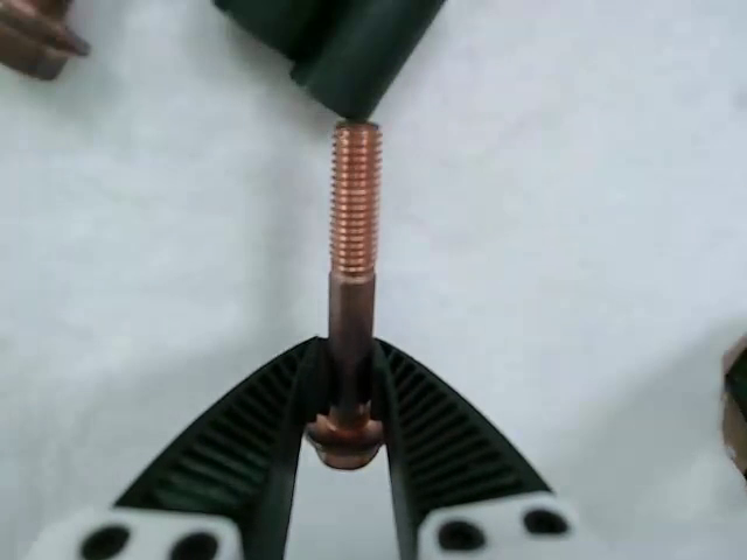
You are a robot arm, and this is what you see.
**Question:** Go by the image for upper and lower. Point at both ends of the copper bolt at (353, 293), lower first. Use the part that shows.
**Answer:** (346, 468) and (359, 122)

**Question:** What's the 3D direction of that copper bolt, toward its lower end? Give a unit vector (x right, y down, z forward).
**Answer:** (-0.05, 0.93, 0.37)

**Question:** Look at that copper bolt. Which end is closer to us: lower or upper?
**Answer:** the upper end

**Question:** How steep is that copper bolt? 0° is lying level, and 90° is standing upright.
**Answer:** 1°

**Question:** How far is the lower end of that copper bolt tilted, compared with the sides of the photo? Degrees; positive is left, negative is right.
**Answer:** 2

